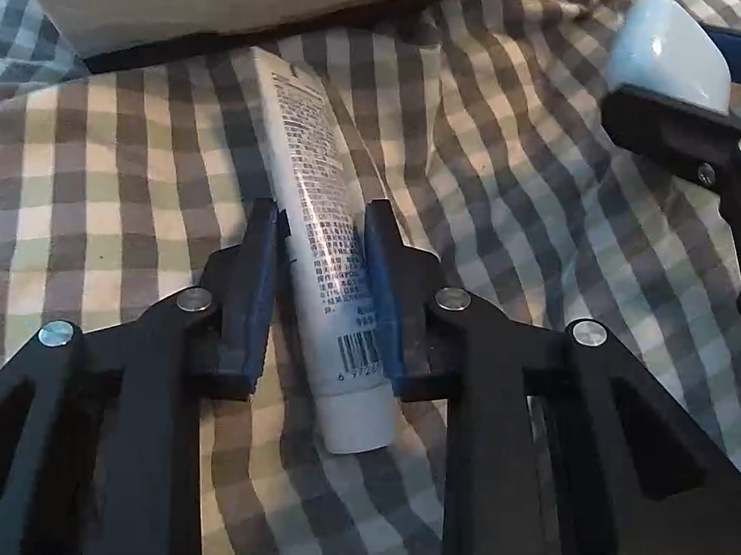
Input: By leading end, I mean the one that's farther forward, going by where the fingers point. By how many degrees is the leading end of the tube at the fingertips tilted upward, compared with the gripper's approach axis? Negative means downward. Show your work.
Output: Ends: upper 287,43; lower 361,451
Axis, lower to upper (right, down, forward): (-0.21, -0.96, 0.17)
Fingers: (-0.11, -0.61, 0.78)
Result: 41
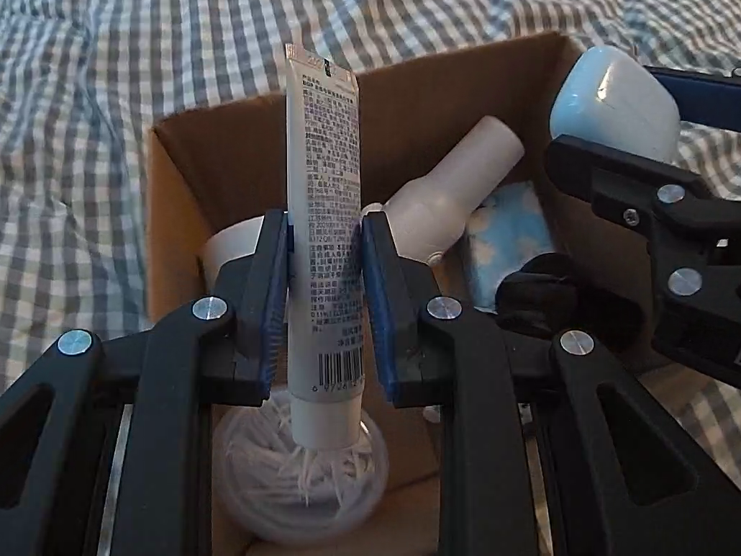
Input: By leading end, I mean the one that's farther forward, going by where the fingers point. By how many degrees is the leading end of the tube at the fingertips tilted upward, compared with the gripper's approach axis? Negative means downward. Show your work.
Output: Ends: upper 319,44; lower 330,449
Axis, lower to upper (right, down, forward): (-0.04, -1.00, -0.06)
Fingers: (-0.11, -0.59, 0.80)
Result: 57
